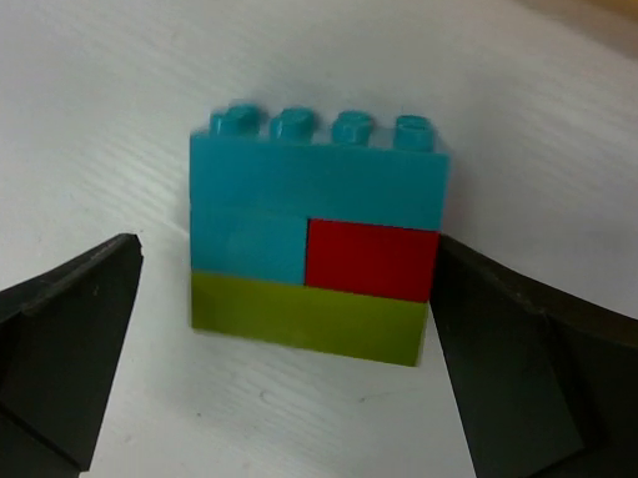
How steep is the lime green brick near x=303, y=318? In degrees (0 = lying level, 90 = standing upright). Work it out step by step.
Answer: Ends: right x=423, y=340; left x=187, y=297
Axis, left to right (right, down, forward): [0.99, 0.15, -0.07]
Up: [-0.12, 0.37, -0.92]
Result: 0 deg
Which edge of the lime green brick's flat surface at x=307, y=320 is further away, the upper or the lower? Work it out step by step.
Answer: Normal (right, down, forward): [-0.13, 0.39, -0.91]
Result: Lower
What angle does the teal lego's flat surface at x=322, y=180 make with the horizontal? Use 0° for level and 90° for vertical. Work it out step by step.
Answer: Normal (right, down, forward): [-0.13, 0.35, -0.93]
Up: [-0.12, 0.37, -0.92]
Result: 2 deg
